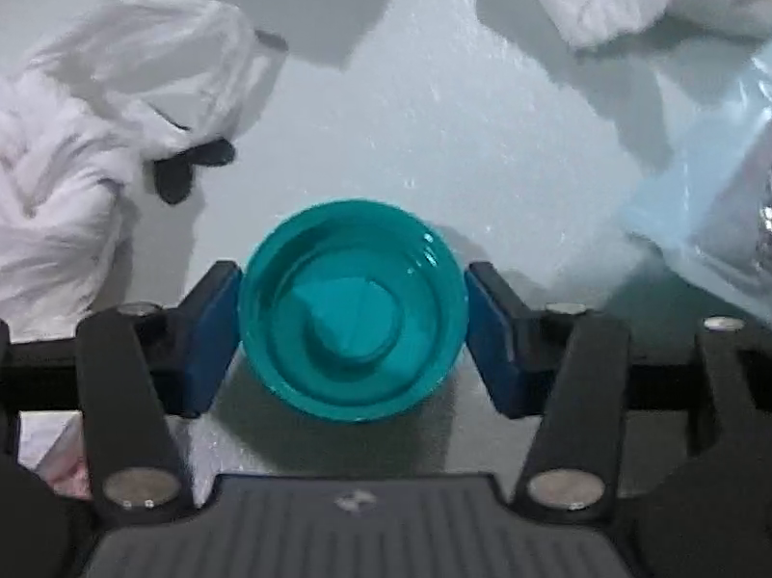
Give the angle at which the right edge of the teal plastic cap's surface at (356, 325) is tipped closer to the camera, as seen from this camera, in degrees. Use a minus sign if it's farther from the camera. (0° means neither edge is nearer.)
0
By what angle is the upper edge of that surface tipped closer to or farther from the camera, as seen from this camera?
Farther by 7 degrees
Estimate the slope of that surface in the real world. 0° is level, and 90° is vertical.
5 degrees
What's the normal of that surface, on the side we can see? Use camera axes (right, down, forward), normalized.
(0.04, -0.18, -0.98)
